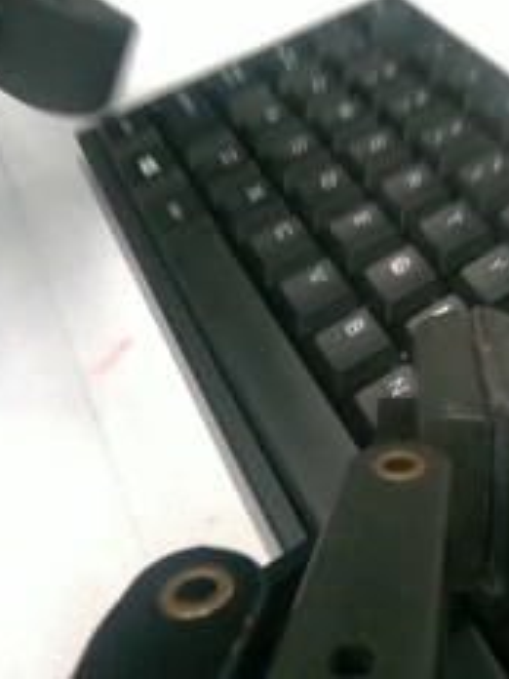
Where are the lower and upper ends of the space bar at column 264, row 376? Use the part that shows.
column 343, row 515 and column 184, row 233
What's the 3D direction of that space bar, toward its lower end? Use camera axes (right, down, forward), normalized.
[0.38, 0.69, -0.62]
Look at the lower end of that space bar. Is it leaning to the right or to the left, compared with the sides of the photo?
right
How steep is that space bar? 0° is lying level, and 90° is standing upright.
1°
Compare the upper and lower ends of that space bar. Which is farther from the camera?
upper
